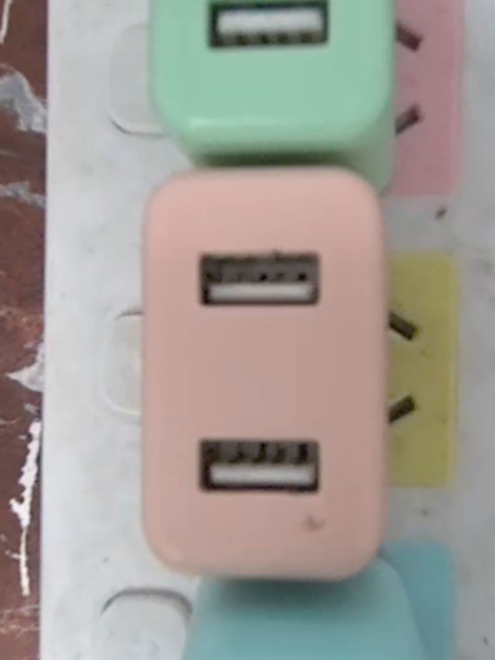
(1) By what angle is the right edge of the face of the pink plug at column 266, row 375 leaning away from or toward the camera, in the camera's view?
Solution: Toward the camera by 7°.
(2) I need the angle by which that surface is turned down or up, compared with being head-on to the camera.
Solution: Down by 3°.
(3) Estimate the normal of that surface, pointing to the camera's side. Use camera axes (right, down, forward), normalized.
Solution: (-0.15, 0.01, -0.99)
